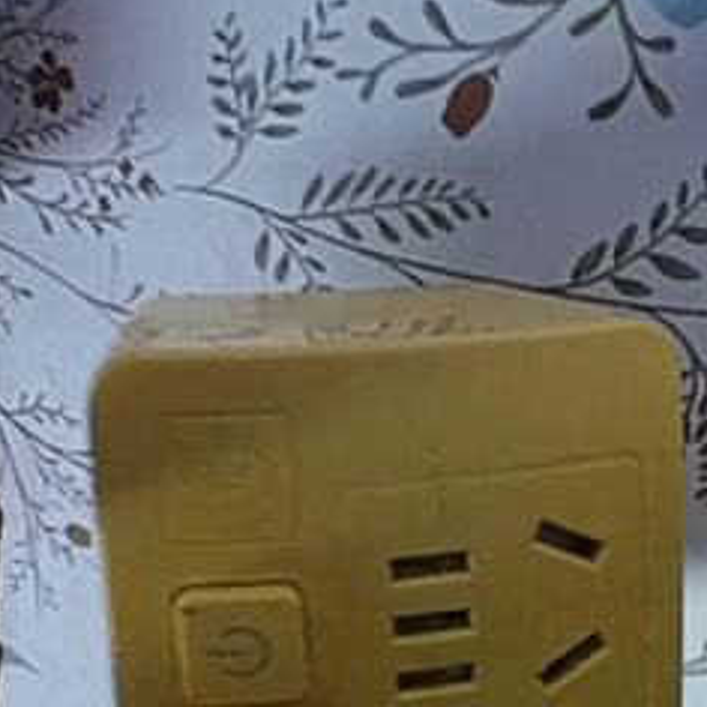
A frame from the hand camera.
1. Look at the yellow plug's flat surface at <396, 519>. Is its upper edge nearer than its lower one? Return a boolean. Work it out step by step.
Normal (right, down, forward): (0.09, 0.20, -0.98)
Result: true
